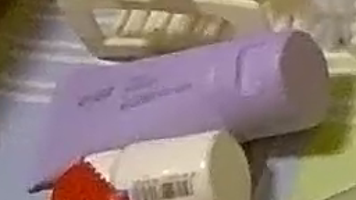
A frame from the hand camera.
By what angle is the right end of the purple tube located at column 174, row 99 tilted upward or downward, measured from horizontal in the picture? 10° up
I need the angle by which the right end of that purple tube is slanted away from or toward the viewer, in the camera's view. 43° toward
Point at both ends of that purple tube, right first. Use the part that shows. column 327, row 72 and column 22, row 126
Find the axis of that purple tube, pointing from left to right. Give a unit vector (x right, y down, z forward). x=0.73, y=-0.13, z=-0.67
